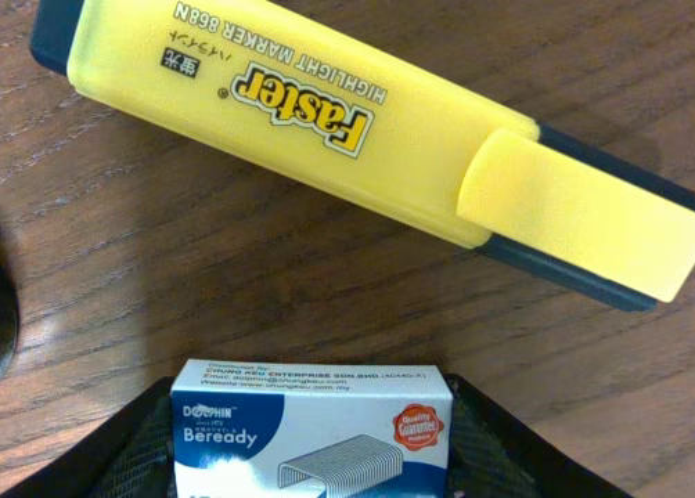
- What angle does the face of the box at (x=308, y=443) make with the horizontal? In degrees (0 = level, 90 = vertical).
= 6 degrees
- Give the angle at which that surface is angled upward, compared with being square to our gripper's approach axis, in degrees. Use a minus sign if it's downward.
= 18
